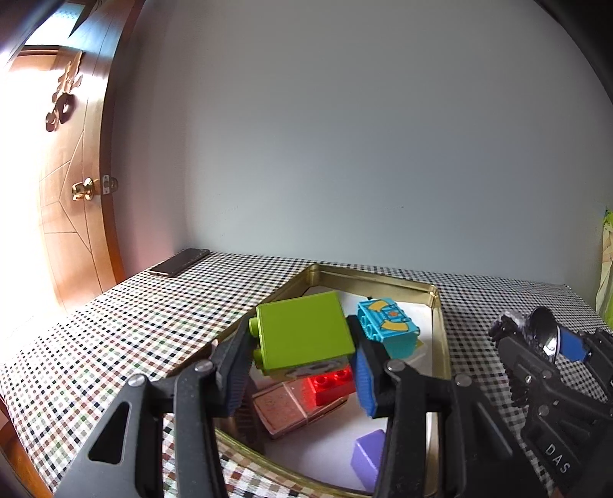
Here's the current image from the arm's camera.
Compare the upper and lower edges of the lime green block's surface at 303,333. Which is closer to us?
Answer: The lower edge.
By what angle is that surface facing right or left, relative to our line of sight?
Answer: Left by 1 degree.
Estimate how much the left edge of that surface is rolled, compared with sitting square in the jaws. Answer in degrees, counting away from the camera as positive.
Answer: 2
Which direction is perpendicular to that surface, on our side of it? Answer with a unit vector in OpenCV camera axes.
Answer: x=0.00, y=-0.63, z=-0.78
